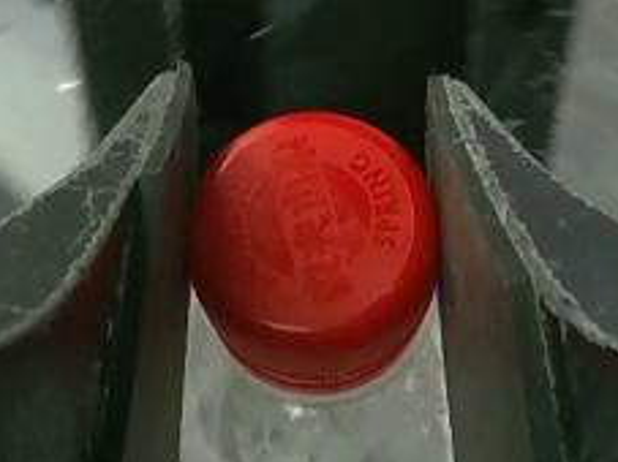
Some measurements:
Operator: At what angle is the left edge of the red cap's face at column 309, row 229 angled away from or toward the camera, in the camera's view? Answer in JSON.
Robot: {"direction": "away", "degrees": 5}
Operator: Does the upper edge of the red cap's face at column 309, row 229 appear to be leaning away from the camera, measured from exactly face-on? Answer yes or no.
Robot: Yes
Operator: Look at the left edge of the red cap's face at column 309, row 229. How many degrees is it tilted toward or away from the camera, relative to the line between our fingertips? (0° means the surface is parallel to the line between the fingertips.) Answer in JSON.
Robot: {"direction": "away", "degrees": 4}
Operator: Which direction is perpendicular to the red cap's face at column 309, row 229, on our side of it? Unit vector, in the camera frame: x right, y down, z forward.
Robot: (-0.08, -0.23, -0.97)
